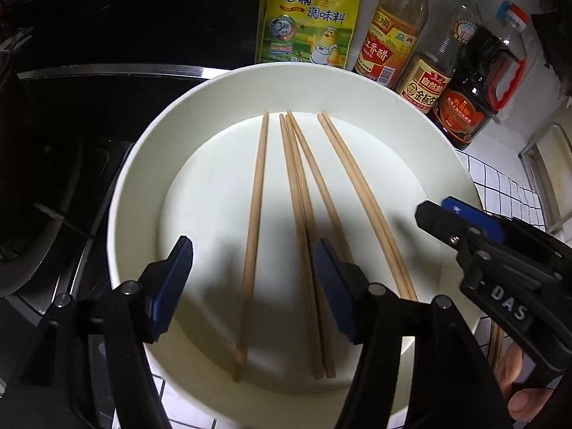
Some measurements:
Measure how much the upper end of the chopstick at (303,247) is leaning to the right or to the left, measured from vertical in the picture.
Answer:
8° to the left
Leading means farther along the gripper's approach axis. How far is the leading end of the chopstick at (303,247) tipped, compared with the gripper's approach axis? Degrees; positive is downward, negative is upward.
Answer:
-46
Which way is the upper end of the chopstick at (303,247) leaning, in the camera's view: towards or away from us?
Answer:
away from us
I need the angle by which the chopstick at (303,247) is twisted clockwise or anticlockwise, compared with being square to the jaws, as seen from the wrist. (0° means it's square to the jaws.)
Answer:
6° anticlockwise
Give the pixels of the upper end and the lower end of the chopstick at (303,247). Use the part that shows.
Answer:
(280,114) and (317,378)
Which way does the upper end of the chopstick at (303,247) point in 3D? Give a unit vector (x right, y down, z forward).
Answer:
(-0.13, -0.93, 0.34)
